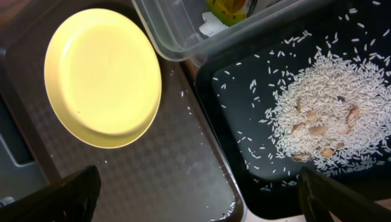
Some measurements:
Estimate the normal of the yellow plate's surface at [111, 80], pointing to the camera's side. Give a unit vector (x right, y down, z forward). x=-0.25, y=0.18, z=-0.95
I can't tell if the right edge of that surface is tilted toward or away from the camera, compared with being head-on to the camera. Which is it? Toward
